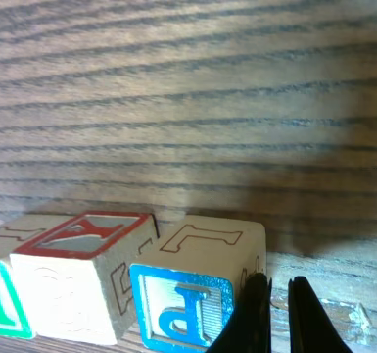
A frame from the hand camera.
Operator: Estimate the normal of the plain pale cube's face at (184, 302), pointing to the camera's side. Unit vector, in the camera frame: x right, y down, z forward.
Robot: x=-0.45, y=0.27, z=-0.85
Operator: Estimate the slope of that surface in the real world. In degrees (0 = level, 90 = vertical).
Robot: 3°.
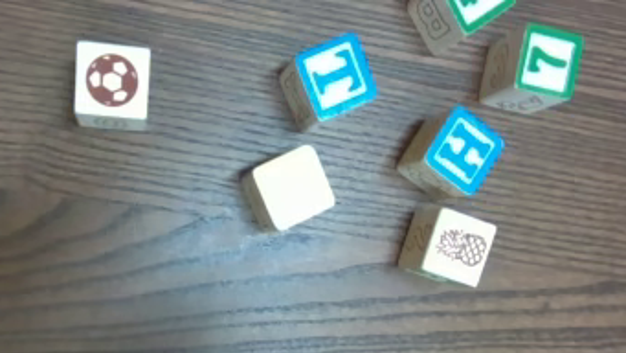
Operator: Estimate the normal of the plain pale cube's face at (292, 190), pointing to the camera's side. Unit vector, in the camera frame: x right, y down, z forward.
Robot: x=0.28, y=-0.10, z=-0.96
